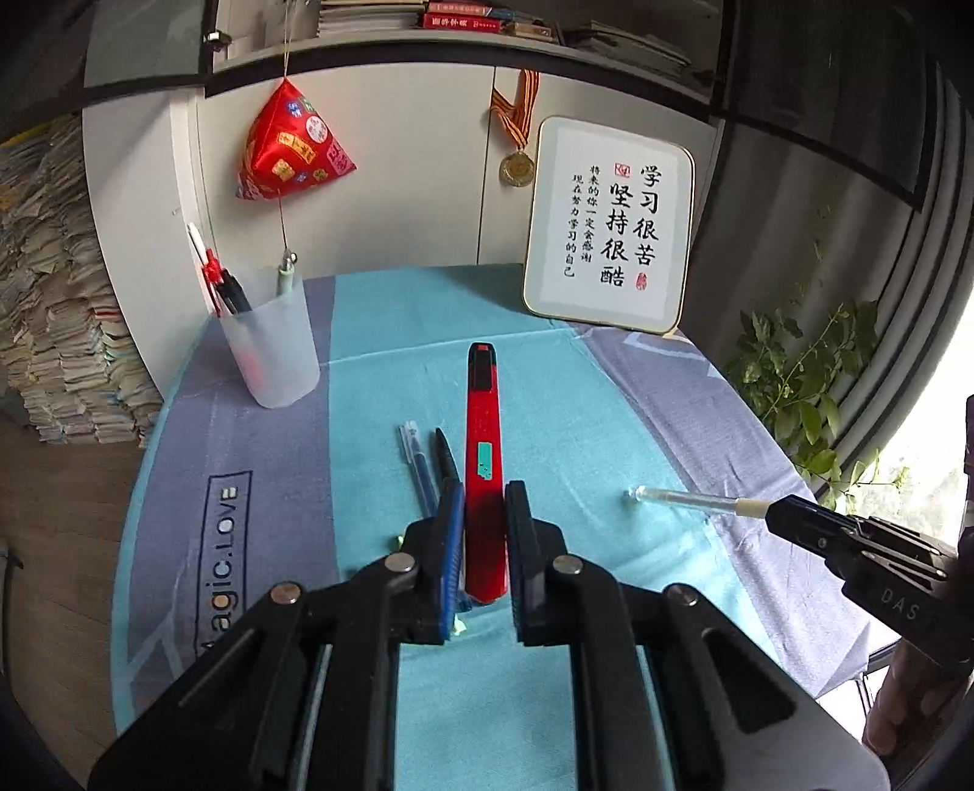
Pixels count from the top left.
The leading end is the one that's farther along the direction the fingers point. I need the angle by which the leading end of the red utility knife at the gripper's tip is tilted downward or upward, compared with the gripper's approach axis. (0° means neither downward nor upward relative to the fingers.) 33 degrees up
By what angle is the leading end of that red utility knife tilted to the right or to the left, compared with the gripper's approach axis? 2 degrees left
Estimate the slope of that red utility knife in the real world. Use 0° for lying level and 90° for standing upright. 5 degrees
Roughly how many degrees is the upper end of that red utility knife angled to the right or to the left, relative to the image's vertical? 2 degrees left
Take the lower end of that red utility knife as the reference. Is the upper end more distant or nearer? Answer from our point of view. more distant
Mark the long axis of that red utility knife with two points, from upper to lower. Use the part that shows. <481, 342> and <488, 603>
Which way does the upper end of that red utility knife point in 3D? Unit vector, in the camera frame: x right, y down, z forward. [-0.03, -0.75, 0.66]
